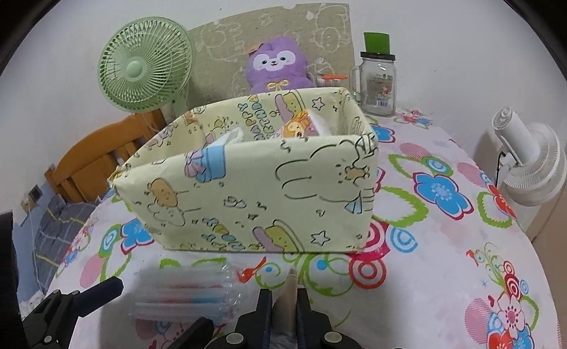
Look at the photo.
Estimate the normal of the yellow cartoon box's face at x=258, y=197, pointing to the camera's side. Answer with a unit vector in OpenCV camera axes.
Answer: [-0.09, 0.55, -0.83]
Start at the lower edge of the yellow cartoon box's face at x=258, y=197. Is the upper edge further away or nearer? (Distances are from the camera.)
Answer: nearer
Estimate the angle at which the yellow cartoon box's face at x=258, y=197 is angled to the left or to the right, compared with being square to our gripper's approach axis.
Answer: left by 7 degrees
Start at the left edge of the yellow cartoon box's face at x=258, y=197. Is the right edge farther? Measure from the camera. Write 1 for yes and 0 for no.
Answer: 0
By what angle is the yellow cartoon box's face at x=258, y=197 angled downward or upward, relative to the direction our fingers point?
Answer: down by 36 degrees
